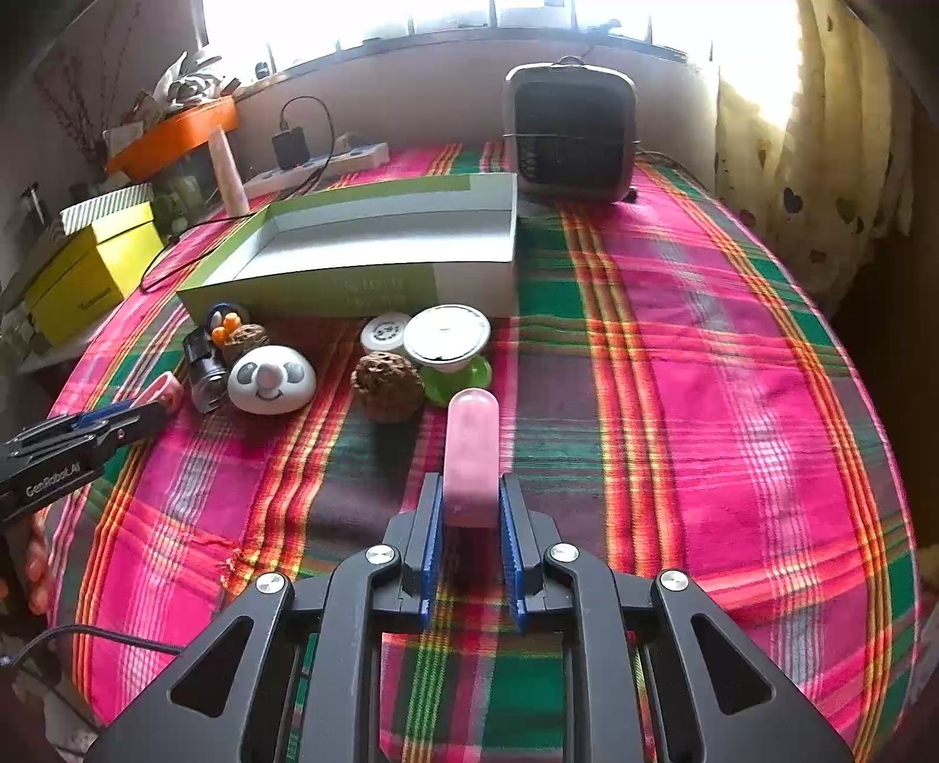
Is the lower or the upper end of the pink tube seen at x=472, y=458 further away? The upper end.
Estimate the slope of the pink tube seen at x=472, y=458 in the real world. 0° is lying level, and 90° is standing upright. 13°.
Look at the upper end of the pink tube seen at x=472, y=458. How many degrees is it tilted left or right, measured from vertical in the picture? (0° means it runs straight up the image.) Right by 3°.
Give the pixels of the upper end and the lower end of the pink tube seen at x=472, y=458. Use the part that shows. x=476, y=388 and x=468, y=527
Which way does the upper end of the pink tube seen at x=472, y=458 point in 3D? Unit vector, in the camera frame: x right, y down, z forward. (0.06, -0.89, 0.46)
